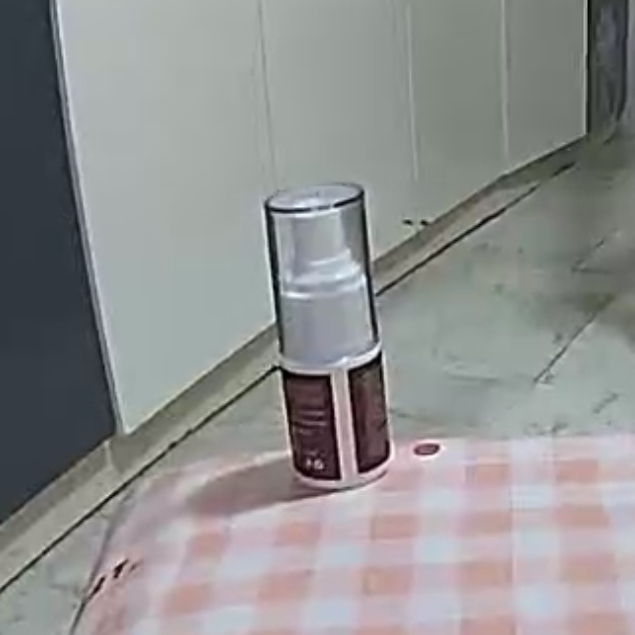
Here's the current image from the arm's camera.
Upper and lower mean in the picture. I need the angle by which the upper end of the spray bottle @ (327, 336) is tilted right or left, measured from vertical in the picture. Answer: left by 5°
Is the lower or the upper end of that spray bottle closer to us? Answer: upper
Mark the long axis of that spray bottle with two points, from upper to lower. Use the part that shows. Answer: (314, 187) and (343, 486)
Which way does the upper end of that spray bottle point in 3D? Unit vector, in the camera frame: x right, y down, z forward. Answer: [-0.11, -0.97, -0.20]
